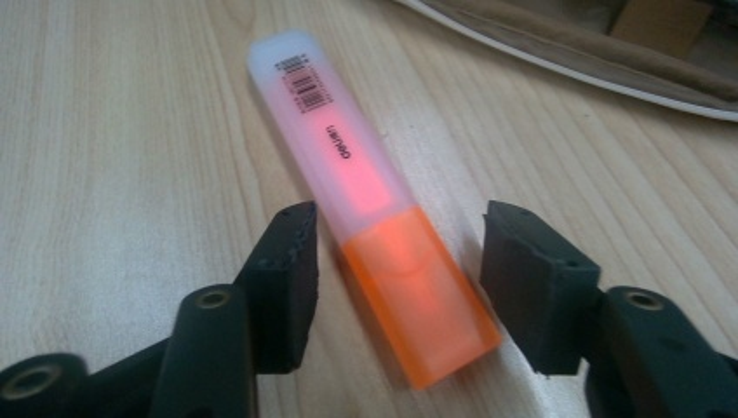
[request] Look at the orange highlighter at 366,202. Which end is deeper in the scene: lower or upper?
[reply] upper
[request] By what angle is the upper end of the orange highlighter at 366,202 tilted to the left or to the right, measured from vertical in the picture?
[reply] 30 degrees left
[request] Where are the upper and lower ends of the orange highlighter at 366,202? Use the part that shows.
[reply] 269,35 and 462,367
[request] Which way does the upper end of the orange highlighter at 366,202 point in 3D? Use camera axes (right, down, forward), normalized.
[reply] (-0.47, -0.81, 0.37)
